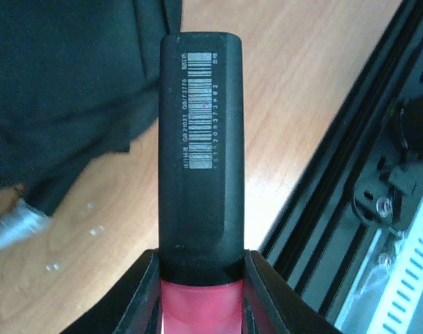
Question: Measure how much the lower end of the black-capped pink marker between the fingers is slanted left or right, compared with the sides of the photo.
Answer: 1 deg right.

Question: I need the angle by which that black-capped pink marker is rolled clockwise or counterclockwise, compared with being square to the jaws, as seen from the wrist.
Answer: 1 deg counterclockwise.

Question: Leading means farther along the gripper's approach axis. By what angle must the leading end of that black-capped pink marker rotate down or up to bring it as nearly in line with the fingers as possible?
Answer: Turn it 66 deg down.

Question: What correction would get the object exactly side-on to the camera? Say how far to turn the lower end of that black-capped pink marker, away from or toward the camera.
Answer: Turn it 4 deg toward the camera.

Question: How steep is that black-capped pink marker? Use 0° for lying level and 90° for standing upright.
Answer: 8 deg.

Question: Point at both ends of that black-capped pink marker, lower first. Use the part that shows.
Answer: 201,333 and 197,32

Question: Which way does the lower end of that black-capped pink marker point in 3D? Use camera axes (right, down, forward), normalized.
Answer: [0.01, 1.00, 0.00]

